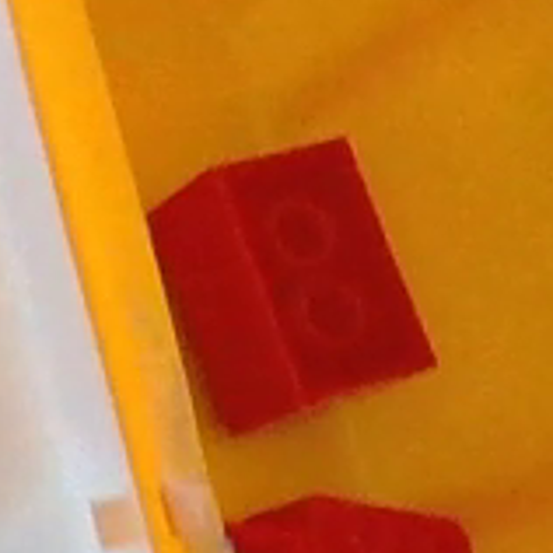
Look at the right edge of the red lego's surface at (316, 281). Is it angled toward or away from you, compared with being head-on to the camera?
Away

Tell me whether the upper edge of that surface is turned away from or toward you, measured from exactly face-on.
Away

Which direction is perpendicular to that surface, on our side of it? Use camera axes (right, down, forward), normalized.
x=0.56, y=-0.31, z=-0.77

